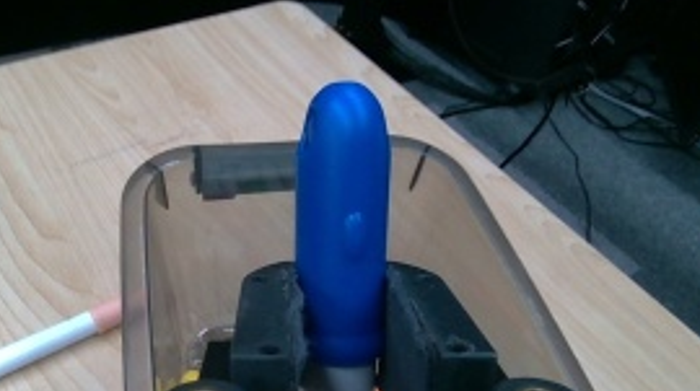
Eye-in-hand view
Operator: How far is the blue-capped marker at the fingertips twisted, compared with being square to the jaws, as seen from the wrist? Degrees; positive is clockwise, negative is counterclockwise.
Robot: 0
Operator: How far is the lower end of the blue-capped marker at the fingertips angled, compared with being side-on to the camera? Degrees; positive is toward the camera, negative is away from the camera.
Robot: -4
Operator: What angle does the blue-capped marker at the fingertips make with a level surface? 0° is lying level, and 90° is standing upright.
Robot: 45°
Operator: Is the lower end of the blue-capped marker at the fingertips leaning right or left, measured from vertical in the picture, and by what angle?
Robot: 1° left
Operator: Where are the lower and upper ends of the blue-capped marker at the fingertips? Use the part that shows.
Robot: (x=340, y=364) and (x=345, y=83)
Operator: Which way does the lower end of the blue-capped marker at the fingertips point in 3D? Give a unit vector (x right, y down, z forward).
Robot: x=-0.01, y=1.00, z=0.01
